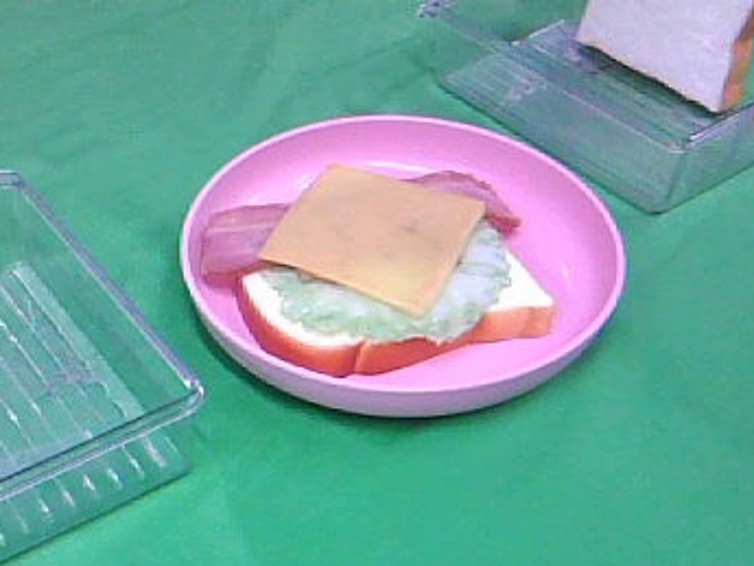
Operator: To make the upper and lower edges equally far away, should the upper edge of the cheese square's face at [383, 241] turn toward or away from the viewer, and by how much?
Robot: turn it toward the viewer by 50 deg
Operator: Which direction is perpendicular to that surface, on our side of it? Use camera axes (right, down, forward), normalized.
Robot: (0.07, -0.75, -0.66)
